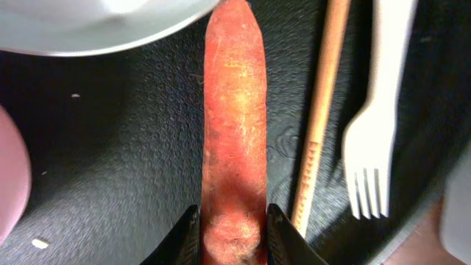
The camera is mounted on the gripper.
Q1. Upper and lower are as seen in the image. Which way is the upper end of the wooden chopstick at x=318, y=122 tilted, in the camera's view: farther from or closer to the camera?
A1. Closer.

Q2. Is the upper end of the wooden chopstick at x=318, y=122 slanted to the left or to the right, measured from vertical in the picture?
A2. Right.

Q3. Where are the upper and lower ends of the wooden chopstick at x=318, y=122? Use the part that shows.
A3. x=340, y=0 and x=296, y=234

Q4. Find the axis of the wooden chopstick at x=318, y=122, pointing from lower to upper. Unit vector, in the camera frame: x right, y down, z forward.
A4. [0.11, -0.97, -0.22]

